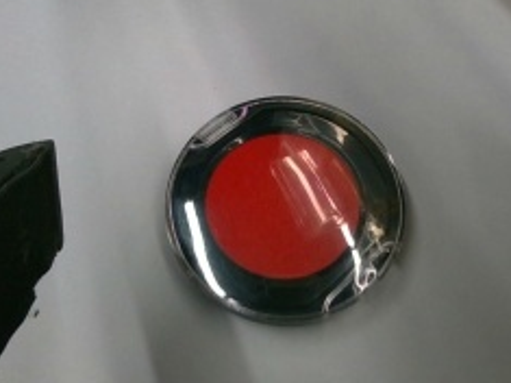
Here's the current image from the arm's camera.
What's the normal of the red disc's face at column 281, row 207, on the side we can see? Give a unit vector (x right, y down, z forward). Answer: (-0.02, -0.36, -0.93)
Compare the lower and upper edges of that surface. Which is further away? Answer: Upper.
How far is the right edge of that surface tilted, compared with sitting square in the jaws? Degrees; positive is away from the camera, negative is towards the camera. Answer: -3
